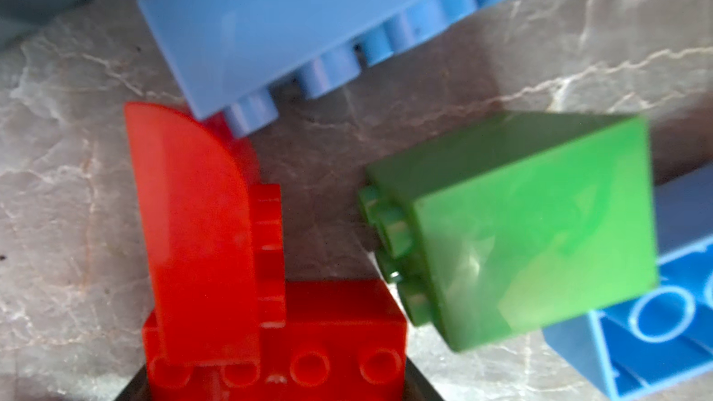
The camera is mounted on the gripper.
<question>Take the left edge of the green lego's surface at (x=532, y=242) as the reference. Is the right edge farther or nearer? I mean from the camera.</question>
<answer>farther</answer>
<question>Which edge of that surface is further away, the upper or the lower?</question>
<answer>the lower edge</answer>
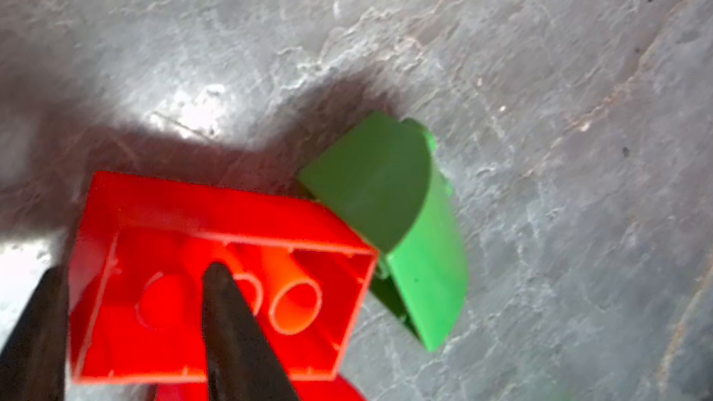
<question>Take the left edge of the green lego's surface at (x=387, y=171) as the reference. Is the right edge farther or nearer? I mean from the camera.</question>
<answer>nearer</answer>
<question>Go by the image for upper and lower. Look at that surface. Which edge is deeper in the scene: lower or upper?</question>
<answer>the upper edge</answer>
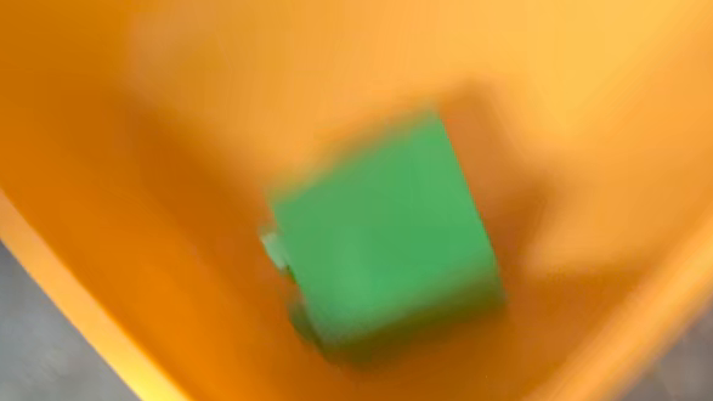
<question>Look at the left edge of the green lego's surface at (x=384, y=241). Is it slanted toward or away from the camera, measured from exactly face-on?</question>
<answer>away from the camera</answer>
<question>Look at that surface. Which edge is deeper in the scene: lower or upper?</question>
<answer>the upper edge</answer>
